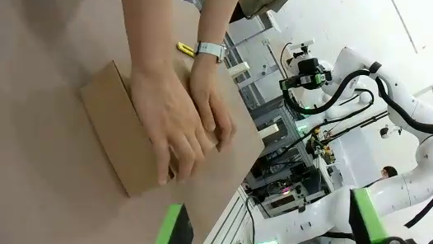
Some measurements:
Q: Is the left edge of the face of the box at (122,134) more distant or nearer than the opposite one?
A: More distant.
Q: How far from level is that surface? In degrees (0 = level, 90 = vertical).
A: 87°.
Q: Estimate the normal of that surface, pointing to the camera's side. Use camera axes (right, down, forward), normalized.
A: x=-0.27, y=0.22, z=-0.94
